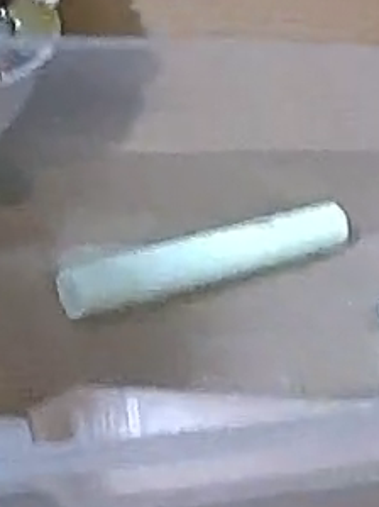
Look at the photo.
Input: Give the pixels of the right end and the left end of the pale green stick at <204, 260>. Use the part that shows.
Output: <351, 225> and <58, 297>
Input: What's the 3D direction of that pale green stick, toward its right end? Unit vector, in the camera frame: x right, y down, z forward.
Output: [0.85, -0.20, 0.49]
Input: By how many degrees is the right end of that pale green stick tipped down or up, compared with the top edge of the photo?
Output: up by 14°
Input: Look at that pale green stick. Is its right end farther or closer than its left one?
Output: farther
